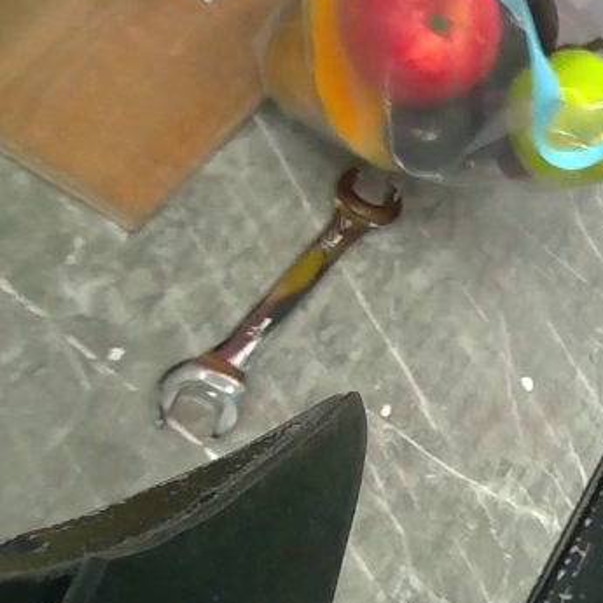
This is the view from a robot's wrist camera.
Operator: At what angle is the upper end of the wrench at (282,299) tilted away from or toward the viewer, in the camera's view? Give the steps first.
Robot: Ends: upper (387,177); lower (168,431)
Axis, lower to upper (right, down, forward): x=0.52, y=-0.65, z=0.56
Result: 35° away
